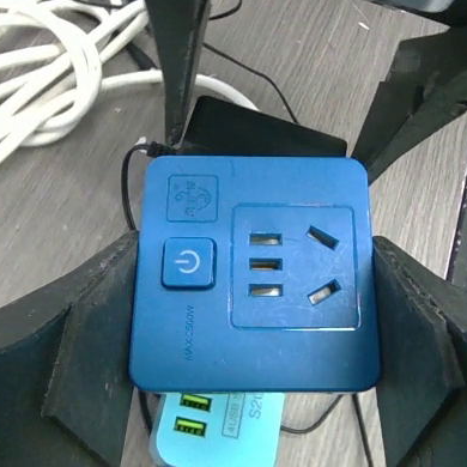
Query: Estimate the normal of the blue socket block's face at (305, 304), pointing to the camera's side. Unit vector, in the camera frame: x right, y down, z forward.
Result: [0.00, -0.17, -0.98]
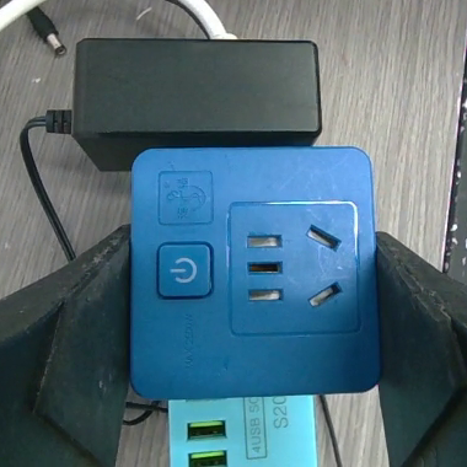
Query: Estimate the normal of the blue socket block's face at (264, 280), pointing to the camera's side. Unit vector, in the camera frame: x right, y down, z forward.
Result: [0.00, -0.04, -1.00]
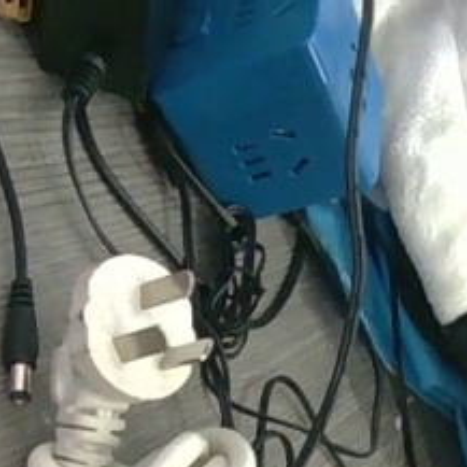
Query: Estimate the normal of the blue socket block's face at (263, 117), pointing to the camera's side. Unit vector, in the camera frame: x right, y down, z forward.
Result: [-0.19, 0.64, -0.75]
